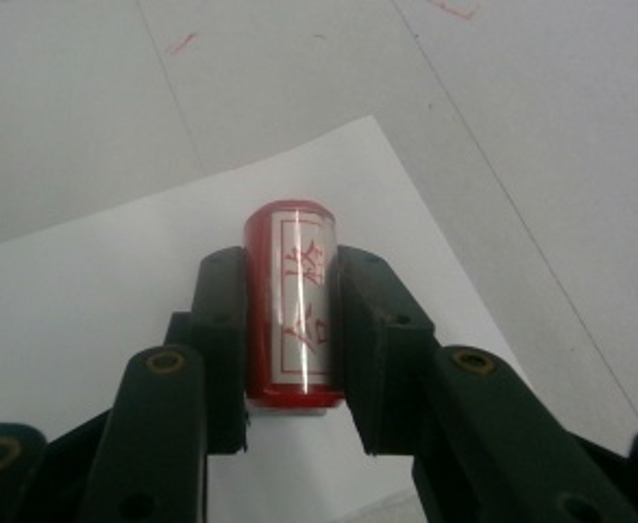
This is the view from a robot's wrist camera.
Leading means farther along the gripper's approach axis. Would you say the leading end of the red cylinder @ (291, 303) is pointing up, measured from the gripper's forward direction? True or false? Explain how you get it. Ends: upper (289, 201); lower (293, 408)
Axis, lower to upper (right, down, forward): x=-0.04, y=-0.94, z=0.35
Fingers: x=-0.15, y=-0.31, z=0.94
Result: True
